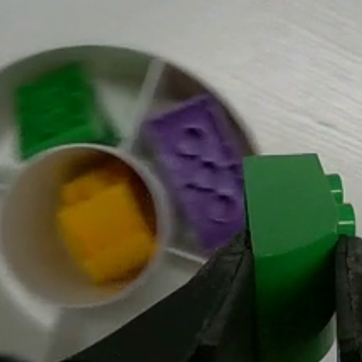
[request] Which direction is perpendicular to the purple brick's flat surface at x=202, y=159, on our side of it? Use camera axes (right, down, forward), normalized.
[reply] x=-0.05, y=0.01, z=-1.00
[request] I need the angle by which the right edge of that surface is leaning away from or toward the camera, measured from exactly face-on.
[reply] 1 deg toward the camera
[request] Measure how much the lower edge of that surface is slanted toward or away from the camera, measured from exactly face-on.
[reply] 1 deg toward the camera
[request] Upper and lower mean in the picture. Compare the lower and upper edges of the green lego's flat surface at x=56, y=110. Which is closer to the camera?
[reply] the lower edge
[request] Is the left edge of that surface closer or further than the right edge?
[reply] further
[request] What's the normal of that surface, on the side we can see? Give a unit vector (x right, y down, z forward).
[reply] x=-0.28, y=-0.46, z=-0.84
